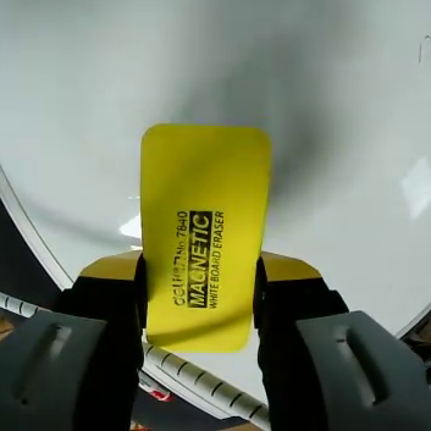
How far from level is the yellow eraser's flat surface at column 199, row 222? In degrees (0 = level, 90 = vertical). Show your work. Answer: Normal (right, down, forward): (0.05, 0.24, -0.97)
Up: (0.04, 0.32, -0.95)
Result: 5°
